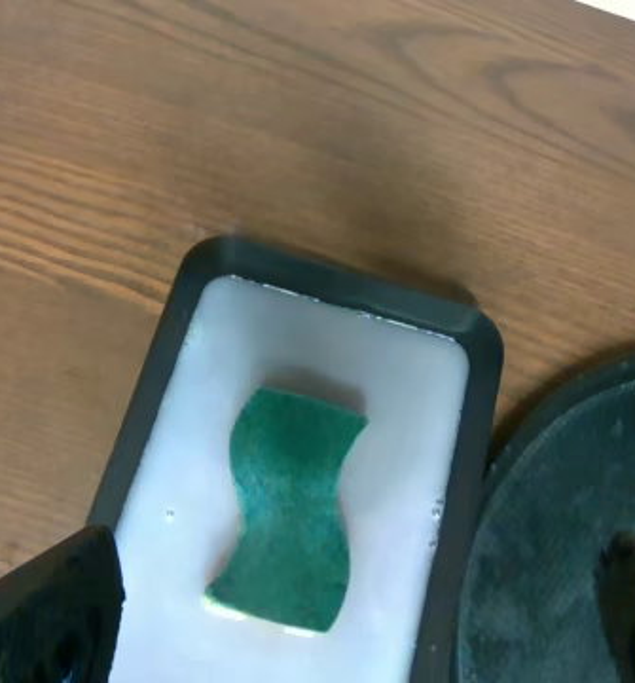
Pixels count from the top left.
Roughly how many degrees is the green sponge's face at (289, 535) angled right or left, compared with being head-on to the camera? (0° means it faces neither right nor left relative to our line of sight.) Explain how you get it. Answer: Normal (right, down, forward): [0.09, -0.34, -0.94]
Result: 2° right
